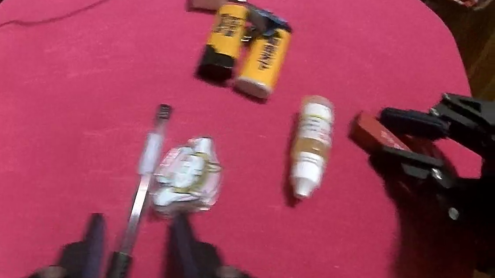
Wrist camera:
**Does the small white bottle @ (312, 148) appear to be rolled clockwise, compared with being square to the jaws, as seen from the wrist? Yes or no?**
Yes.

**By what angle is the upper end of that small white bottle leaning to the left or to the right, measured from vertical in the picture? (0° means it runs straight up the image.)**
Right by 10 deg.

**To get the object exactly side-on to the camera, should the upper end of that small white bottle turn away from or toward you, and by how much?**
Turn it toward me by 29 deg.

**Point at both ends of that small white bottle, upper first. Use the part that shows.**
(319, 96) and (300, 199)

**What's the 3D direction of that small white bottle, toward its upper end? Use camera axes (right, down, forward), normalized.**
x=0.27, y=-0.85, z=0.44

